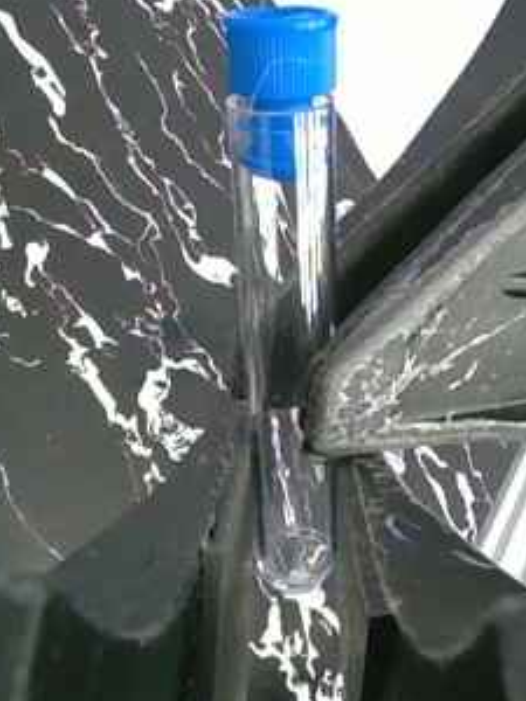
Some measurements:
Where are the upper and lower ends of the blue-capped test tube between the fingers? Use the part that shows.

(278, 7) and (287, 592)

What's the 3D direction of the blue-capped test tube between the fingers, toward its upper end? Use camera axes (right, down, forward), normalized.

[-0.02, -0.87, -0.50]

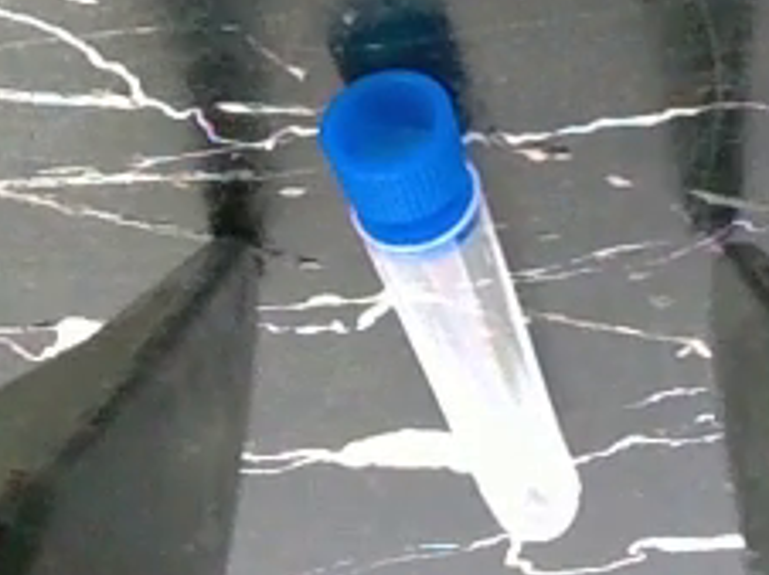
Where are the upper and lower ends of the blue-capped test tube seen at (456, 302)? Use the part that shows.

(369, 75) and (549, 539)

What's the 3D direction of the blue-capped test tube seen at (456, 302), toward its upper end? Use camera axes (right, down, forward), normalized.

[-0.24, -0.52, -0.82]

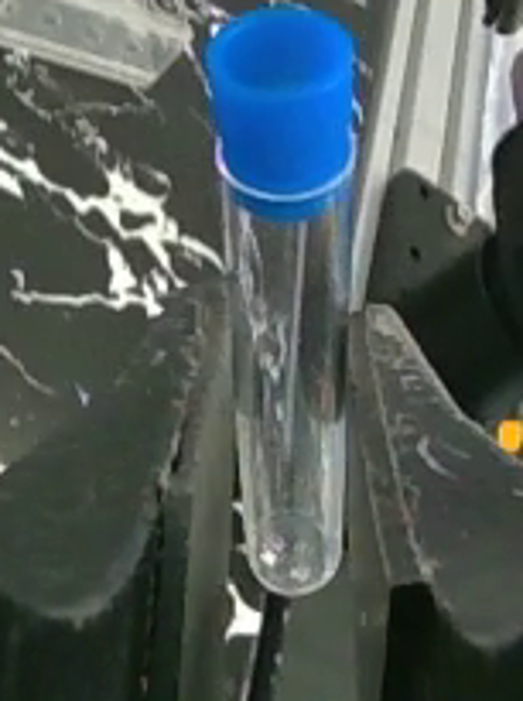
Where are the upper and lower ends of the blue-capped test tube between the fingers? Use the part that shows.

(287, 7) and (298, 593)

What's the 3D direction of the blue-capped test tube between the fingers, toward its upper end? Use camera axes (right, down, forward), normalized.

[-0.03, -0.66, -0.75]

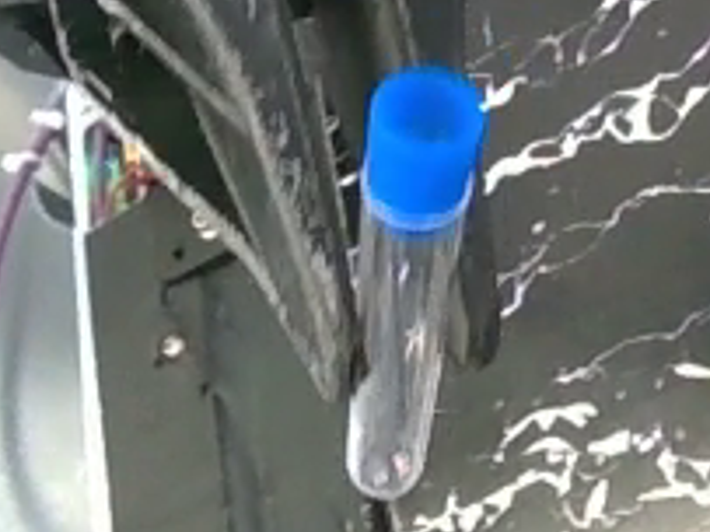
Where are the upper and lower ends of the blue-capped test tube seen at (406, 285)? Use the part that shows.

(429, 66) and (385, 499)

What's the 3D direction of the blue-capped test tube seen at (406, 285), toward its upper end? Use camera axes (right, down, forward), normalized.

[0.04, -0.68, -0.74]

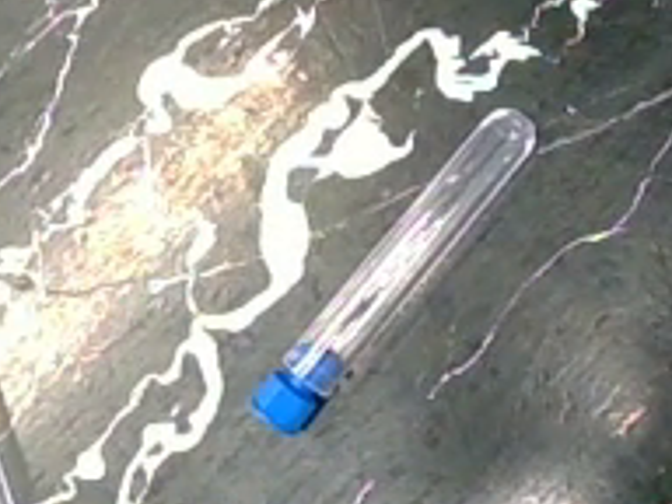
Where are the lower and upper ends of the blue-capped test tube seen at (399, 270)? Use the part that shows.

(269, 423) and (526, 119)

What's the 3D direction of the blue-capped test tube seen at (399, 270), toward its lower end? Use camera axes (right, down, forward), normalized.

[-0.65, 0.76, 0.05]

